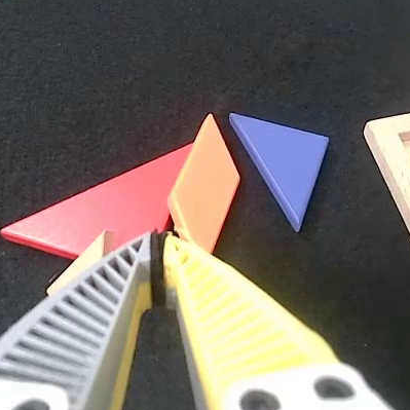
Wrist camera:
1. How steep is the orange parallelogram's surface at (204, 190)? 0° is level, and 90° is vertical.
43°
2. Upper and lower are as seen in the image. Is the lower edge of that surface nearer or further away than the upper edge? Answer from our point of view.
nearer
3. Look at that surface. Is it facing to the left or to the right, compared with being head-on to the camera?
right
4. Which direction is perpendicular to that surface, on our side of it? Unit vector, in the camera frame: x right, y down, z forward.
(0.63, -0.25, -0.73)
